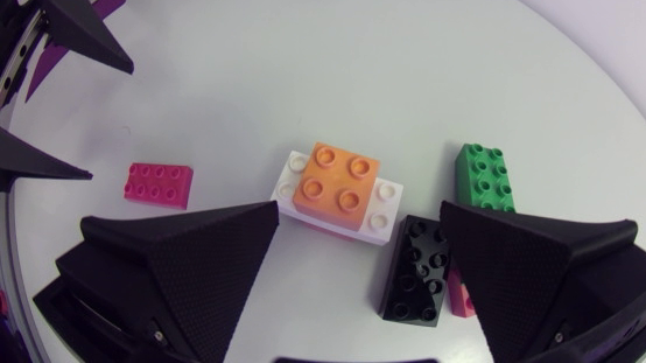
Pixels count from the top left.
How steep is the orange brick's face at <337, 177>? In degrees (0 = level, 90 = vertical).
3°

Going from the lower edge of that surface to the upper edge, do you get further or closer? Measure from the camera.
further

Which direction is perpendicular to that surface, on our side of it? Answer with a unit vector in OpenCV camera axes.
(-0.02, -0.35, -0.94)

